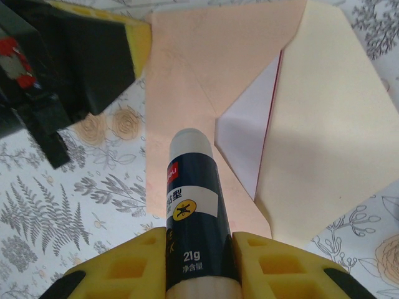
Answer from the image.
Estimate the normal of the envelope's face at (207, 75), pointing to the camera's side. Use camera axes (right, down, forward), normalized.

x=-0.39, y=0.22, z=-0.89

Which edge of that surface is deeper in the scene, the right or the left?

Left.

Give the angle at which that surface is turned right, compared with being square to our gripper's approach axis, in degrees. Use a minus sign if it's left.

-23

